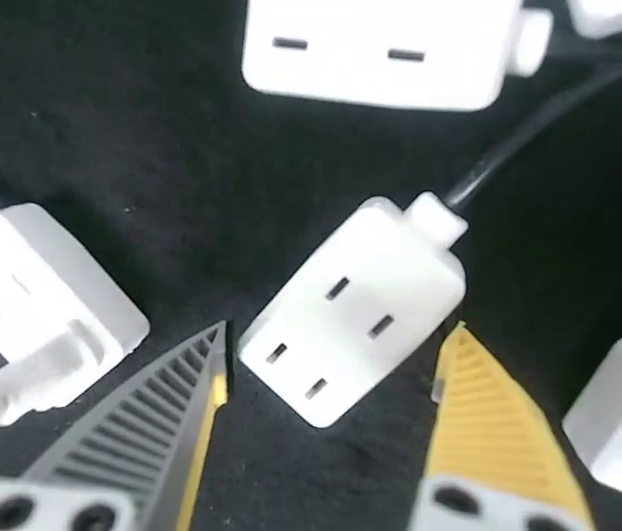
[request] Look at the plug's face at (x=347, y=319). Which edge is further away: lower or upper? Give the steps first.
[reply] Normal (right, down, forward): x=-0.15, y=0.27, z=-0.95
Result: lower
